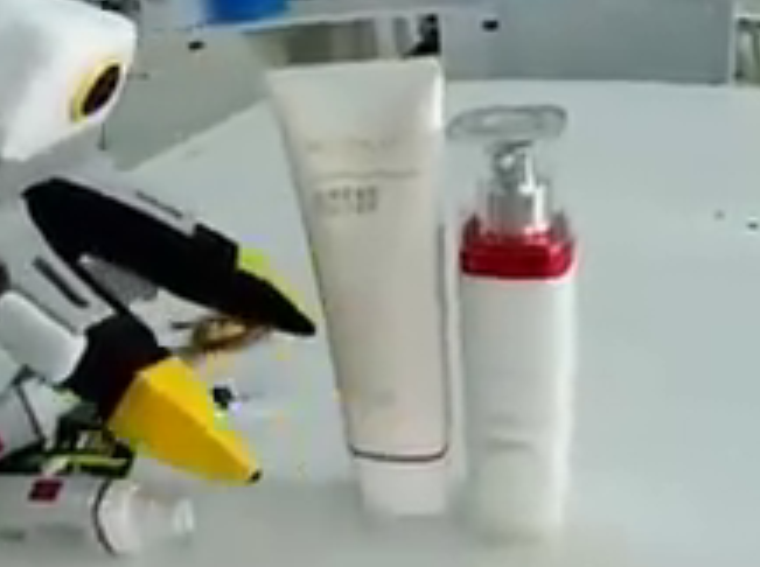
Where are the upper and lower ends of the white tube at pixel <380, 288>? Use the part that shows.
<352, 61> and <404, 516>
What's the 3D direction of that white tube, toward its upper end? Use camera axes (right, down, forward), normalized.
[-0.10, -0.92, -0.38]
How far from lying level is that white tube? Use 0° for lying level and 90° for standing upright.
87 degrees
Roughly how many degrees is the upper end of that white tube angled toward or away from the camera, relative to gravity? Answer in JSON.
{"direction": "away", "degrees": 3}
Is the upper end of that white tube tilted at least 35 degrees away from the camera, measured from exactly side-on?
no
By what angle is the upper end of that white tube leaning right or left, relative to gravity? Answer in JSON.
{"direction": "none", "degrees": 0}
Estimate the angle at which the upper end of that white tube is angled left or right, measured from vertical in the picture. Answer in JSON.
{"direction": "left", "degrees": 6}
